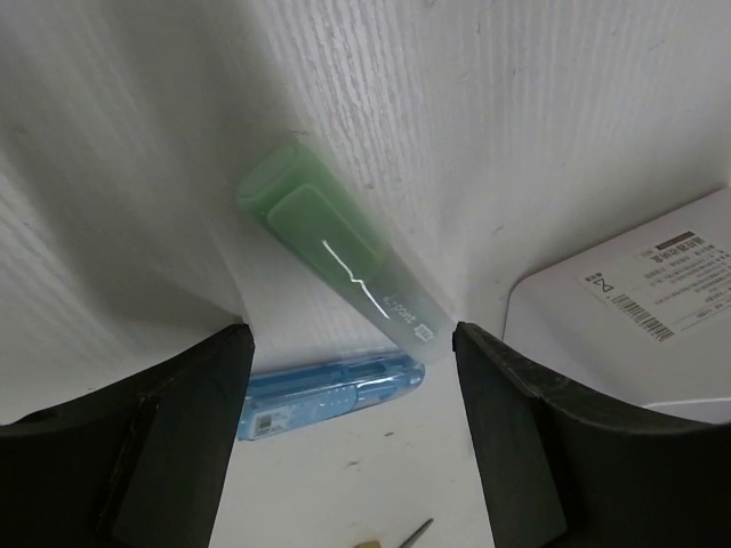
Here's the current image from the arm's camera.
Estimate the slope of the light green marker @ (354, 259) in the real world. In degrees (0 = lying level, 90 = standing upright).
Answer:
1 degree.
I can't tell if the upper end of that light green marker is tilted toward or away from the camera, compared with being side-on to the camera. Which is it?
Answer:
Toward.
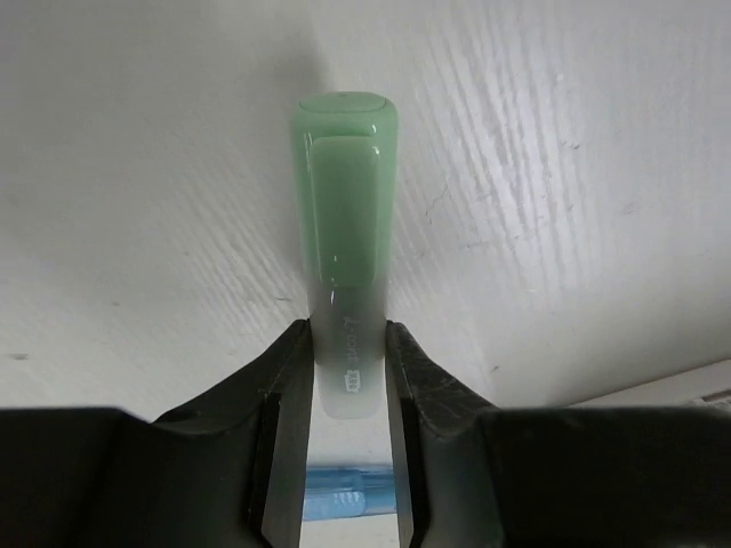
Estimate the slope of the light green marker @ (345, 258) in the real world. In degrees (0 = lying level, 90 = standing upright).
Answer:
13 degrees.
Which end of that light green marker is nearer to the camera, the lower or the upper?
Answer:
Upper.
